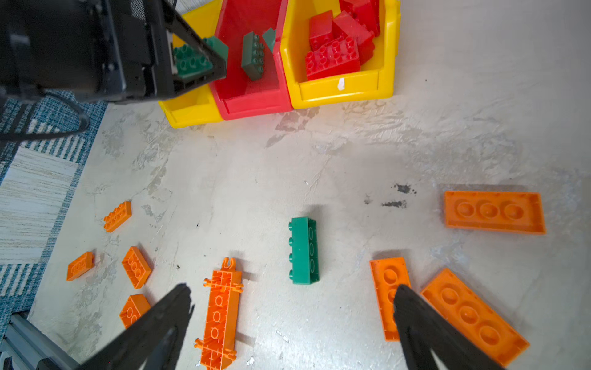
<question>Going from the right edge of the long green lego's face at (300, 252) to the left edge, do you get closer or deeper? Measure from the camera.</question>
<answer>Deeper.</answer>
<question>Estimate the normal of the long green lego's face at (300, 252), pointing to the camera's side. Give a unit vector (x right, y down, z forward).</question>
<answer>x=-0.38, y=-0.27, z=-0.88</answer>
